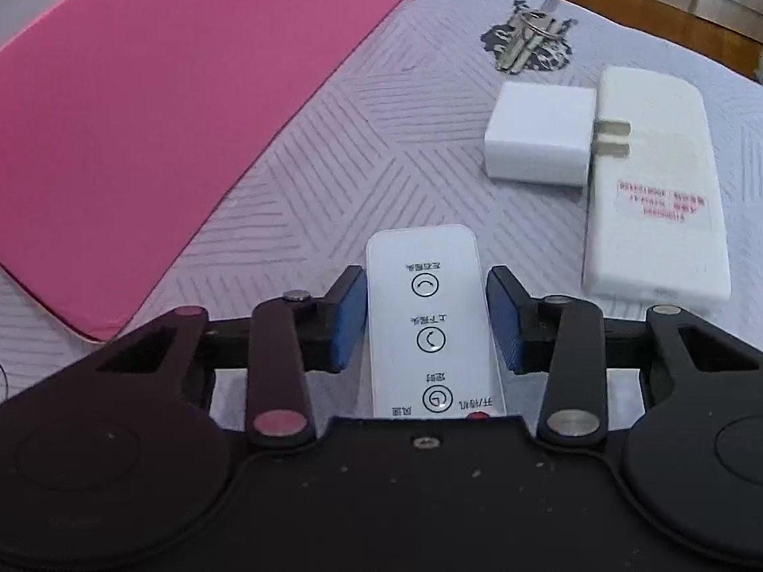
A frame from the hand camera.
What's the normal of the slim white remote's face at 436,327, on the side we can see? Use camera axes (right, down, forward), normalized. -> (-0.12, -0.40, -0.91)
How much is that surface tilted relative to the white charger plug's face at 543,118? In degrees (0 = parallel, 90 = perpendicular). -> 5°
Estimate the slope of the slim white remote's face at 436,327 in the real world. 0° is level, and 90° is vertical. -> 5°
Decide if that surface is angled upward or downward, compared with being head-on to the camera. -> up
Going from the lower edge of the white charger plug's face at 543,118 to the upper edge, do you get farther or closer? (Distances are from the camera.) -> farther
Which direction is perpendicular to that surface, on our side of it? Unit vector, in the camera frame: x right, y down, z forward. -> (-0.16, -0.47, -0.87)
